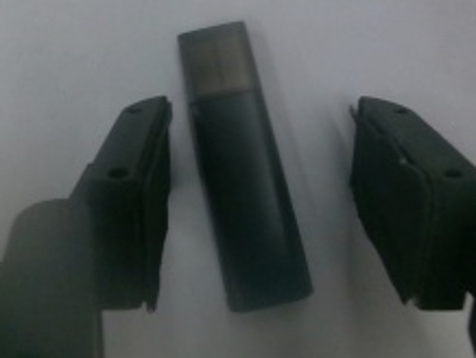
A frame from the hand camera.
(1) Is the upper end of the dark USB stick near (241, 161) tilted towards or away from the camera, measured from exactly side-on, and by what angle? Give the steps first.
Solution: Ends: upper (212, 28); lower (271, 305)
Axis, lower to upper (right, down, forward): [-0.21, -0.98, -0.04]
Result: 0°.
